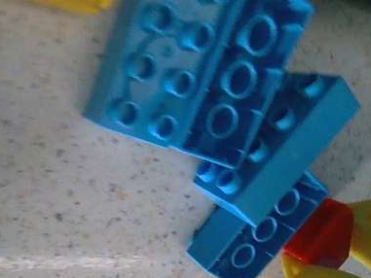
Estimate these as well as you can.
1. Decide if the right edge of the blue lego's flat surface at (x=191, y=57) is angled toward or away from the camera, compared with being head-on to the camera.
Away from the camera
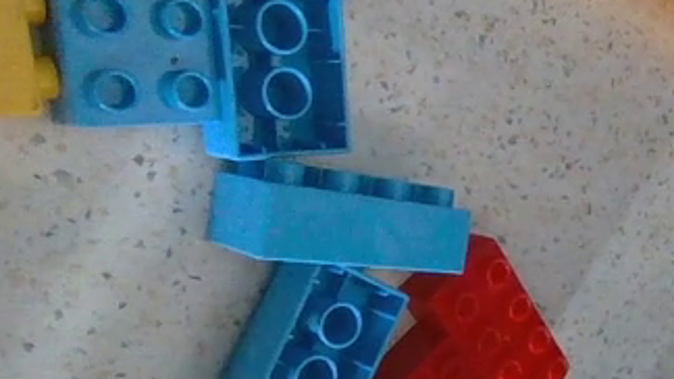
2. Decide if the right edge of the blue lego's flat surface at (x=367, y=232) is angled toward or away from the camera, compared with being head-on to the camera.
Away from the camera
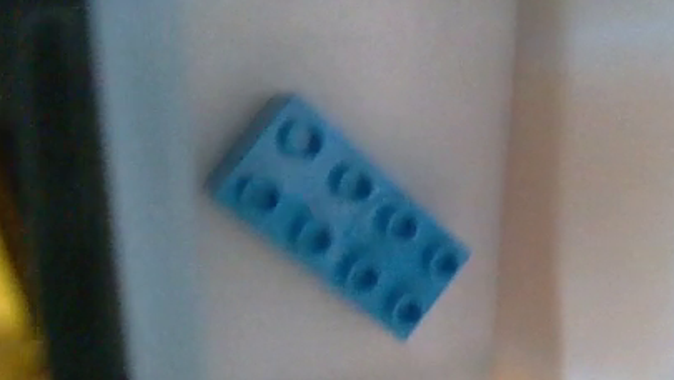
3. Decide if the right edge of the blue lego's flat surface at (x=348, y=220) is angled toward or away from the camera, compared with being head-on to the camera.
Away from the camera
